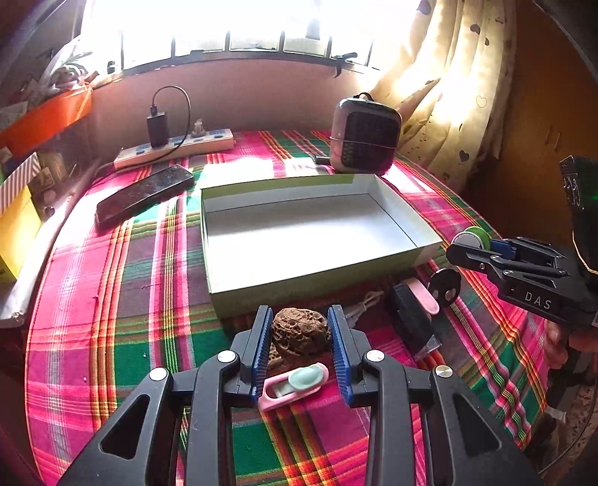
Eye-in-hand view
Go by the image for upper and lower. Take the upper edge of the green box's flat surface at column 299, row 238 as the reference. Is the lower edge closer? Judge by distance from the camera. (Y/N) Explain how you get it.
Normal (right, down, forward): [0.12, -0.71, -0.69]
Result: Y

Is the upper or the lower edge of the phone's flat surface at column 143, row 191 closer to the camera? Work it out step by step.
Normal (right, down, forward): [0.10, -0.72, -0.68]
Result: Lower.

